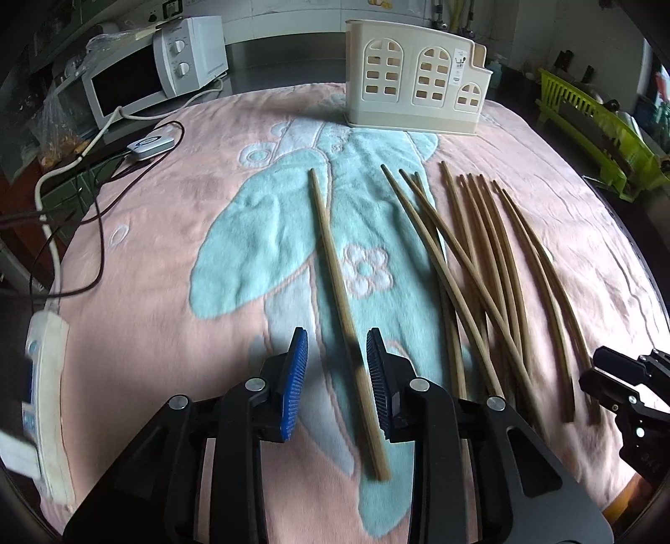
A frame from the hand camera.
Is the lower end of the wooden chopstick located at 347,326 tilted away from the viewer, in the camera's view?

no

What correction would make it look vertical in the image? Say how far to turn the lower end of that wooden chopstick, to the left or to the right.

turn it 13° left

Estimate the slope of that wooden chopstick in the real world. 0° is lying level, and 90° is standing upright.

1°

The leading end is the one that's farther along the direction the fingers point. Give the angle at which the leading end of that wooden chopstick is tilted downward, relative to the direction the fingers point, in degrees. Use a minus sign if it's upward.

-41

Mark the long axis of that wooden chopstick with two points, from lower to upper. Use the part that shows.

383,481 and 312,168

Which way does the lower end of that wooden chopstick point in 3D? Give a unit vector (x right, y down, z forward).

(0.19, 0.83, -0.53)

